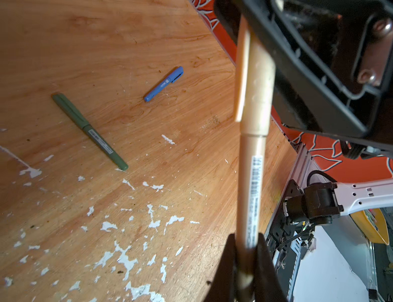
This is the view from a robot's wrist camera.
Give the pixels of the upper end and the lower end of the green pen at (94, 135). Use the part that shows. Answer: (55, 93) and (126, 169)
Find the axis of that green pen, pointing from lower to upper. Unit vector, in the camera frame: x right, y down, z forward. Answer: [-0.65, -0.76, -0.02]
